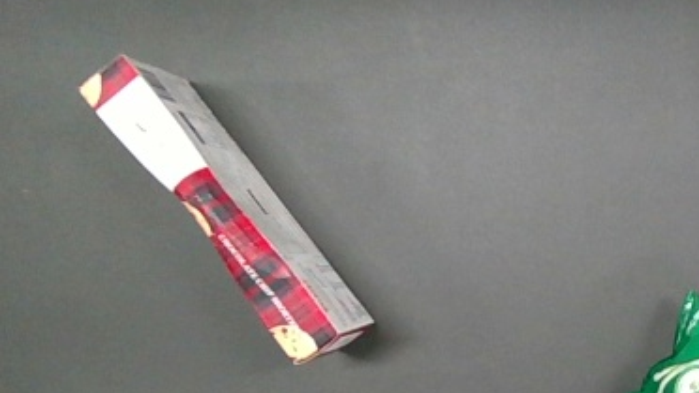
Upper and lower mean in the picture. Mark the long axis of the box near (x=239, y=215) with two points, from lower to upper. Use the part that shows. (x=340, y=349) and (x=119, y=57)
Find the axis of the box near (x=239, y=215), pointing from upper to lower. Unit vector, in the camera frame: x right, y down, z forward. x=0.56, y=0.79, z=-0.24
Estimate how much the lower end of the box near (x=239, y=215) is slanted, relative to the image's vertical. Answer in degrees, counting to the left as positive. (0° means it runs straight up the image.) -37
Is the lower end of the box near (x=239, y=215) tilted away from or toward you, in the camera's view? Toward.
